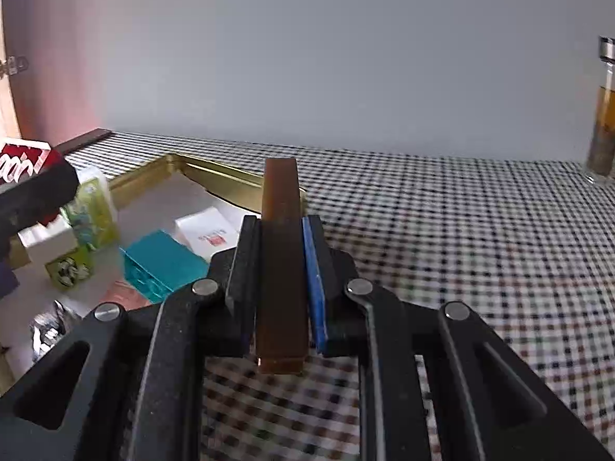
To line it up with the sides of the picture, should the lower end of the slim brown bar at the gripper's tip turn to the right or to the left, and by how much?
Turn it 1 deg left
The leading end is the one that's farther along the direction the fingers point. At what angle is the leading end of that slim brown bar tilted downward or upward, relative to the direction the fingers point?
22 deg up
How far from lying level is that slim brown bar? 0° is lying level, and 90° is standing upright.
17 deg
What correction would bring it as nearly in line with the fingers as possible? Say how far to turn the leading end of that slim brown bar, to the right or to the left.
0 deg
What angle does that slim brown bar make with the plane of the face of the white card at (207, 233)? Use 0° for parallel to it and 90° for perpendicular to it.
18 deg
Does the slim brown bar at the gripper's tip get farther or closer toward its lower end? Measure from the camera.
Closer
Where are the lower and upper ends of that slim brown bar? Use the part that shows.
(283, 374) and (280, 158)
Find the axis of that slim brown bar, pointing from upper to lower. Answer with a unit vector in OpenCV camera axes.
[0.07, 0.79, -0.61]
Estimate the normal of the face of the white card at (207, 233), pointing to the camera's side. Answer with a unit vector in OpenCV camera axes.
[-0.07, -0.82, -0.57]
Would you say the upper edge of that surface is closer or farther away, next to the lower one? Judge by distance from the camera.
Farther away
